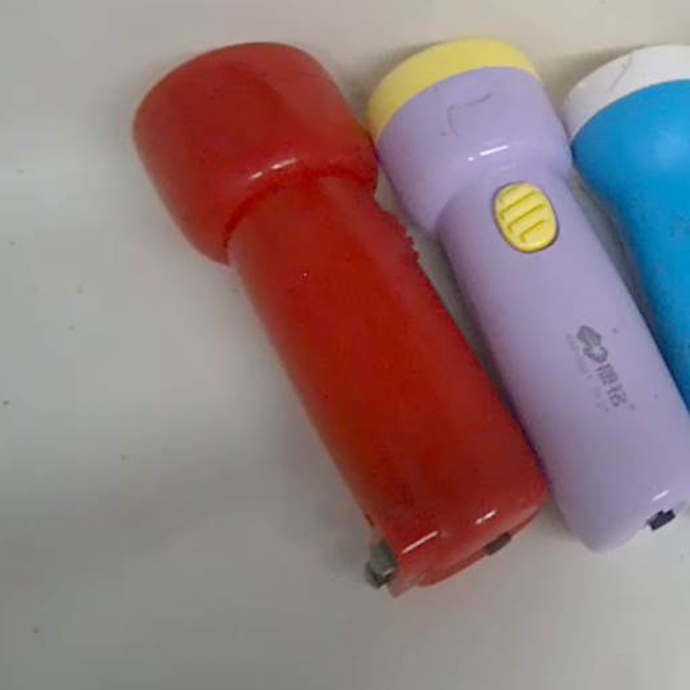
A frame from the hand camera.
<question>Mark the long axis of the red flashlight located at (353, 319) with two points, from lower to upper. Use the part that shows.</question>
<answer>(490, 554) and (200, 56)</answer>
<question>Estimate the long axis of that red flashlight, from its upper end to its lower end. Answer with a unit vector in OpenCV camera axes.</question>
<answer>(0.46, 0.82, -0.34)</answer>
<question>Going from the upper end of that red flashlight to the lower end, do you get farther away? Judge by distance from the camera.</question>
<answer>no</answer>
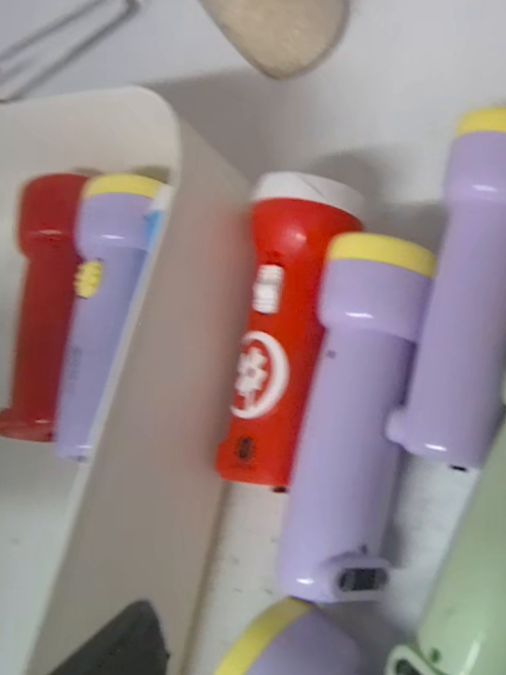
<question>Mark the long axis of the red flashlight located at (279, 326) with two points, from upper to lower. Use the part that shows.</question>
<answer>(301, 172) and (255, 487)</answer>
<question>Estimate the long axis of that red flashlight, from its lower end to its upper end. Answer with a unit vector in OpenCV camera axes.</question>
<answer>(0.14, -0.99, 0.09)</answer>
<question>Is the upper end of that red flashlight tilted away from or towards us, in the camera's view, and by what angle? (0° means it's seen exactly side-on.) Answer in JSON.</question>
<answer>{"direction": "away", "degrees": 7}</answer>
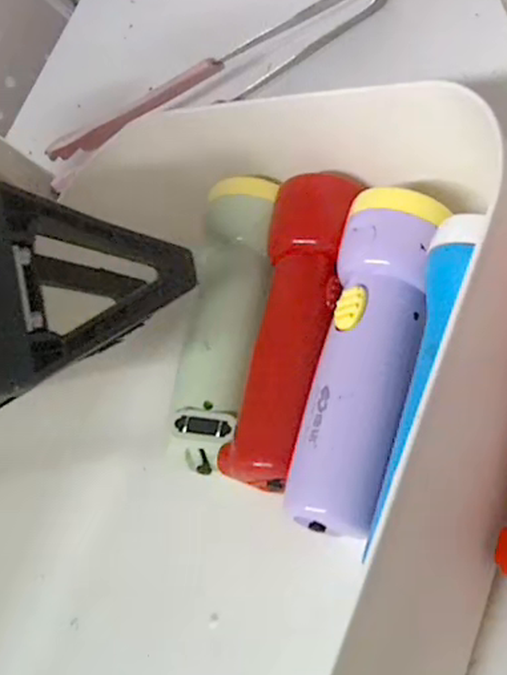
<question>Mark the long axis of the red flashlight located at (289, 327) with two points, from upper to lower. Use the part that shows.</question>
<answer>(319, 169) and (259, 489)</answer>
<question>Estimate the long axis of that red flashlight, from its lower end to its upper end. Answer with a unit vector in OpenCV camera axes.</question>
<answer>(0.19, -0.92, 0.34)</answer>
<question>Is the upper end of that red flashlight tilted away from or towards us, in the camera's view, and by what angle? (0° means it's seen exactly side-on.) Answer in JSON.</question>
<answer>{"direction": "away", "degrees": 21}</answer>
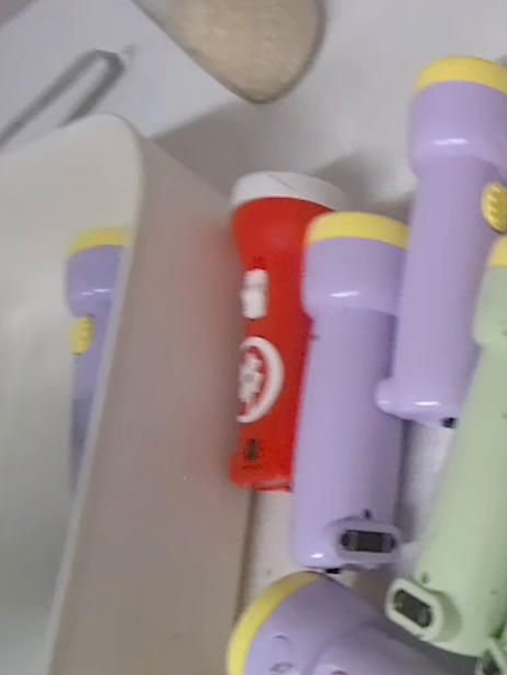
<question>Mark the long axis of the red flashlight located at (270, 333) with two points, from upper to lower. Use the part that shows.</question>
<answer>(273, 170) and (267, 491)</answer>
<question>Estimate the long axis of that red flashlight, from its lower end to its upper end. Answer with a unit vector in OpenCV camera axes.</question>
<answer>(0.04, -0.96, 0.26)</answer>
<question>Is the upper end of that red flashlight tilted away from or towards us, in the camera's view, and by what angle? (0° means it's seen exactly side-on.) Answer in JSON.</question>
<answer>{"direction": "away", "degrees": 16}</answer>
